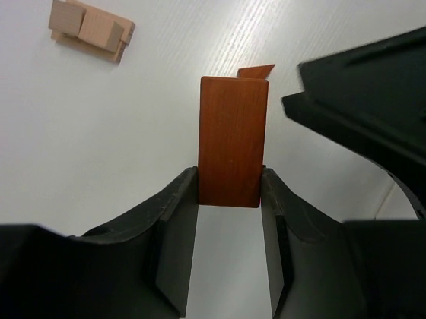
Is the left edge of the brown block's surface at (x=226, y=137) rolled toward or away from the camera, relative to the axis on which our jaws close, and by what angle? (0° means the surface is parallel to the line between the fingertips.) Away by 2 degrees
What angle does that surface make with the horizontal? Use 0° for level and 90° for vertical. 10 degrees
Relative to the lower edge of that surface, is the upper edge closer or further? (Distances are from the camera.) Closer
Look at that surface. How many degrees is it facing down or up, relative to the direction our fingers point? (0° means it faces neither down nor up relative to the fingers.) Up by 38 degrees
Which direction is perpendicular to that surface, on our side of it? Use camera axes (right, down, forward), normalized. (-0.13, 0.28, -0.95)
